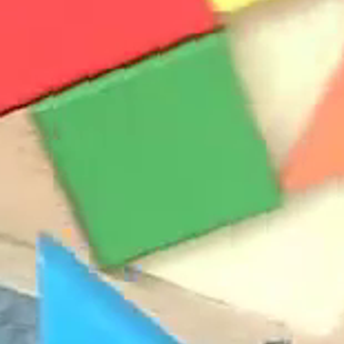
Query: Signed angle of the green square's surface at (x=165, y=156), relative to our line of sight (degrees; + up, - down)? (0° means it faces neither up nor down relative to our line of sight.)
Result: -21
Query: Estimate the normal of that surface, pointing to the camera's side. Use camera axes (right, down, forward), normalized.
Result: x=0.03, y=0.37, z=-0.93
